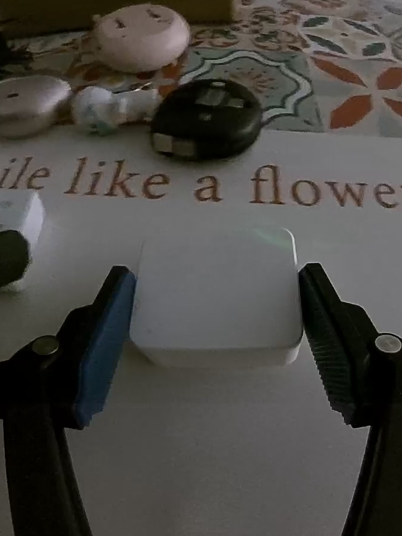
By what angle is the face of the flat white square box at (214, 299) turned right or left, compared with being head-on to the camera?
9° left
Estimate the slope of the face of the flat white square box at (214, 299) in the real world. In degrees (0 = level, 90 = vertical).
9°
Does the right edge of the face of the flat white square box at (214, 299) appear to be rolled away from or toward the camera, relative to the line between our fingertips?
Toward
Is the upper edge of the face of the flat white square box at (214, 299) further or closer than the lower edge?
Further
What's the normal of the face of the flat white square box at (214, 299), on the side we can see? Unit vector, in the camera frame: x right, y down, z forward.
(-0.18, -0.43, -0.89)
